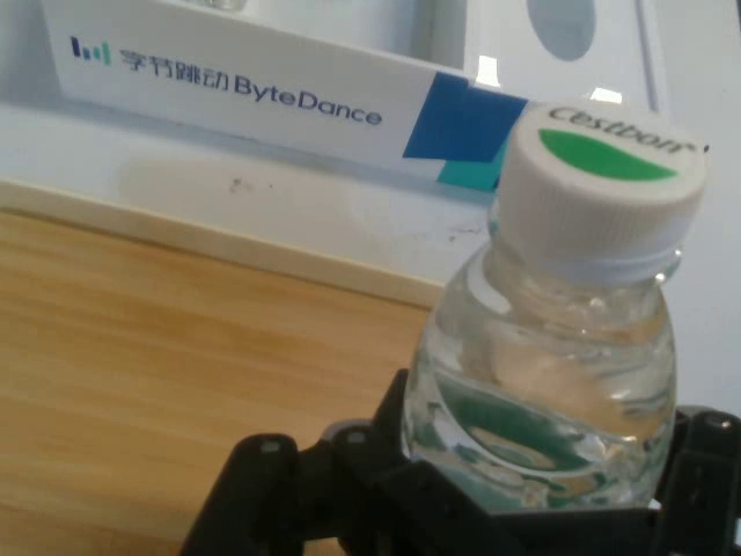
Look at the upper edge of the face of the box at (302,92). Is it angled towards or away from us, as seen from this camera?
towards us
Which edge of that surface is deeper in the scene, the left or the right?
the left edge
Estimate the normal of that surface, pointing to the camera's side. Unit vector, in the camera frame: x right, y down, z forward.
(-0.07, 0.86, -0.51)
